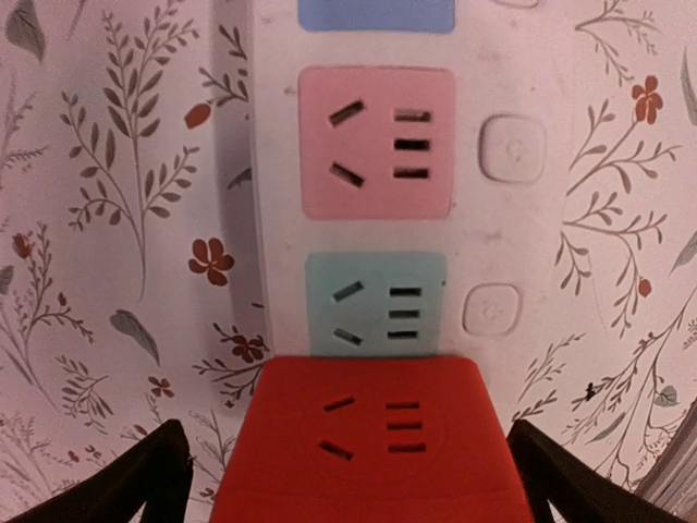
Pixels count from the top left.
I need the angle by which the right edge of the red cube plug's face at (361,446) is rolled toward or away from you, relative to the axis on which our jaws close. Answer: 0°
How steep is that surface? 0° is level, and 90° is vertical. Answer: 88°
